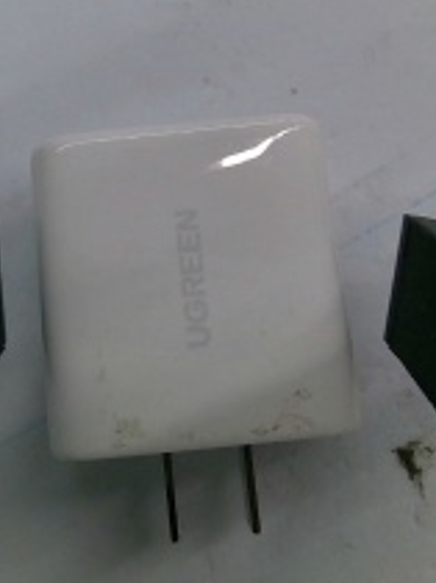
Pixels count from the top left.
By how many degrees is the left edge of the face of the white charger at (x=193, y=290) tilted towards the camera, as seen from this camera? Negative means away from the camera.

4

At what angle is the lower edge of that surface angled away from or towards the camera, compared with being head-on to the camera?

Towards by 3°

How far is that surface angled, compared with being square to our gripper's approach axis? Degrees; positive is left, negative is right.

1

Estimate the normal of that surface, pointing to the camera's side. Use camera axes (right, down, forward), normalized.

[0.11, -0.06, -0.99]

